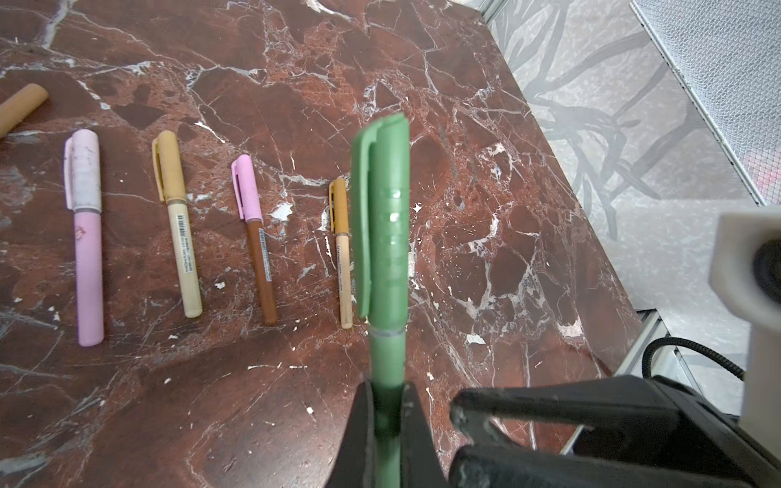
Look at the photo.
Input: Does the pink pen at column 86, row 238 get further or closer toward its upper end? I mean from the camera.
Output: Further
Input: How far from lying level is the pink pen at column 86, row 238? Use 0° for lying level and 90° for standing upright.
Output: 2 degrees
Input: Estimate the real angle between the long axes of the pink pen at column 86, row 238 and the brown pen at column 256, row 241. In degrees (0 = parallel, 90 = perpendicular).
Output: 1 degree
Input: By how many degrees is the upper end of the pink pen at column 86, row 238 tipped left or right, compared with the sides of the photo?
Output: 4 degrees left
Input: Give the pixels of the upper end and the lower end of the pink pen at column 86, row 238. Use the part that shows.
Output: column 79, row 128 and column 93, row 345
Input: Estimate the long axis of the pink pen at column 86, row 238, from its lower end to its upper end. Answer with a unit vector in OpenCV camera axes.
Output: (-0.28, -0.94, 0.19)
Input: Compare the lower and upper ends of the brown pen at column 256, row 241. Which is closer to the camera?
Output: The lower end
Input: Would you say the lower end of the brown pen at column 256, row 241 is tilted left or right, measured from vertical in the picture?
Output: Right
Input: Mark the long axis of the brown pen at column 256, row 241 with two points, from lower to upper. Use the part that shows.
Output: column 272, row 323 and column 240, row 154
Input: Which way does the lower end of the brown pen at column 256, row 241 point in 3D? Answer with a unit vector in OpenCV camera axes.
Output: (0.29, 0.94, -0.20)
